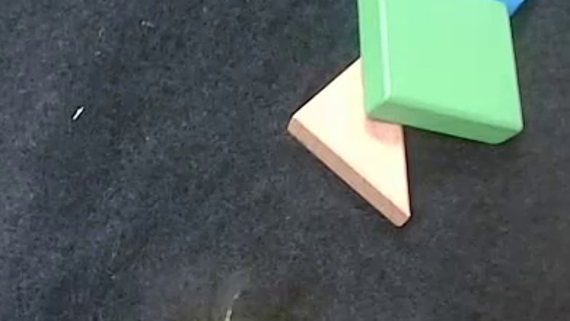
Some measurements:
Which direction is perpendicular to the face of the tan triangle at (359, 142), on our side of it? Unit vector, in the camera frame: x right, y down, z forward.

x=0.15, y=-0.32, z=-0.94

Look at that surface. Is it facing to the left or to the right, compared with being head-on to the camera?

Right

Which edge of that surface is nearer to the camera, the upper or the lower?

Lower

